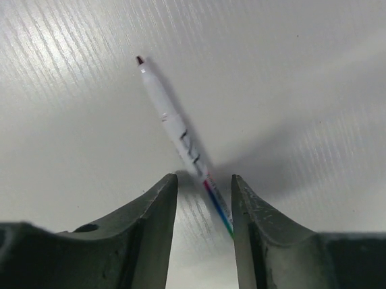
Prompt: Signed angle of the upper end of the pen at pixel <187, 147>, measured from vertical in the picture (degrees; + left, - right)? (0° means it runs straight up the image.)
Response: 29

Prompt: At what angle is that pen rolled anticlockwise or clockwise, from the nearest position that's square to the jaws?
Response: 30° anticlockwise

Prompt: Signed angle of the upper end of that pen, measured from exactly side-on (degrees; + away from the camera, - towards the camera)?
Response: -15

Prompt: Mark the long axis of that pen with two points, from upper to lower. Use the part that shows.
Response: <136, 57> and <236, 234>

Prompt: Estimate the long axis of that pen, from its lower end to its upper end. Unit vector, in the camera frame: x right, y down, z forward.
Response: [-0.47, -0.85, -0.23]

